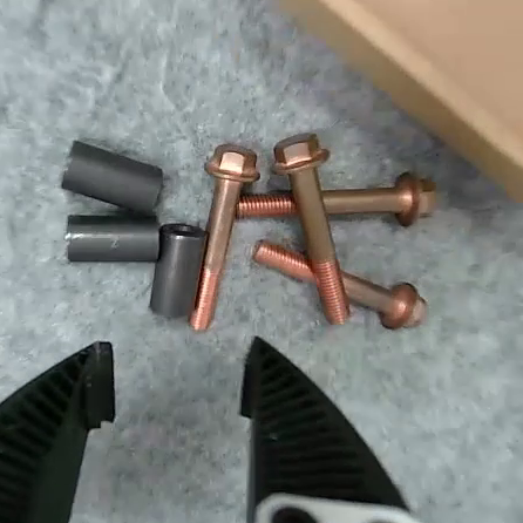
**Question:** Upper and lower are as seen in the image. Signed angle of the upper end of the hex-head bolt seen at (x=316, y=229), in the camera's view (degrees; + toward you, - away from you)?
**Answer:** 24

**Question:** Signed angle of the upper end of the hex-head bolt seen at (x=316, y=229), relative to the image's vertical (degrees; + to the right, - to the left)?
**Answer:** -14

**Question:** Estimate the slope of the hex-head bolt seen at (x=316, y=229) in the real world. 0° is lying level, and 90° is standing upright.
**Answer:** 1°.

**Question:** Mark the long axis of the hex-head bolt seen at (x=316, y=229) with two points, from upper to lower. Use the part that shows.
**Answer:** (x=292, y=136) and (x=340, y=323)

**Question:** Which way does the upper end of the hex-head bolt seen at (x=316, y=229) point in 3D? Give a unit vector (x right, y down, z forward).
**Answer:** [-0.26, -0.86, -0.43]

